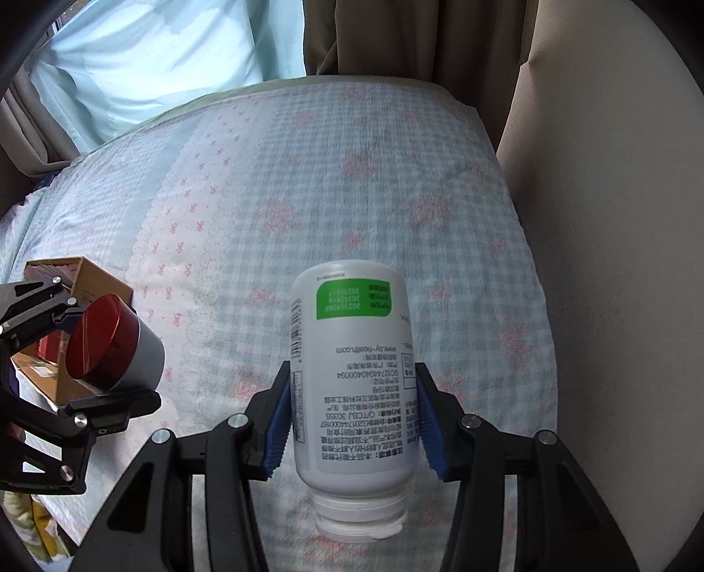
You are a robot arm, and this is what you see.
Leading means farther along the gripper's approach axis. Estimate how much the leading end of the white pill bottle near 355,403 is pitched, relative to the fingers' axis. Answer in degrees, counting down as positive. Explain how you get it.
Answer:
Ends: upper 342,260; lower 368,541
Axis, lower to upper (right, down, forward): (-0.09, -0.93, 0.35)
Fingers: (0.00, -0.20, 0.98)
Result: -58
